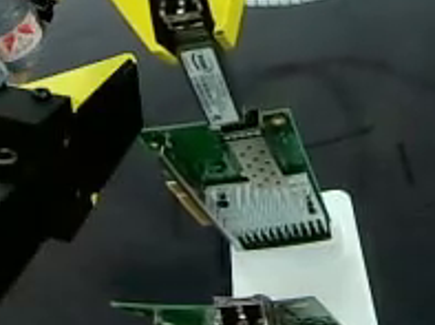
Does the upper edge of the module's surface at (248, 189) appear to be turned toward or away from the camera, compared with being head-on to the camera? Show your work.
Normal (right, down, forward): x=0.01, y=0.84, z=-0.54
Result: Toward the camera.
